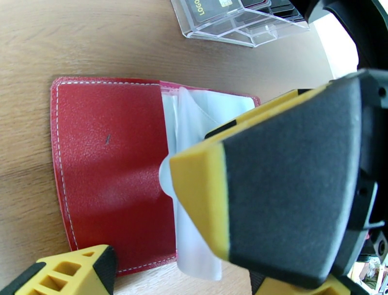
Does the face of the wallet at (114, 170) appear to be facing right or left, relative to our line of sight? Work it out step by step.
Normal (right, down, forward): (0.58, -0.07, -0.81)
Result: right
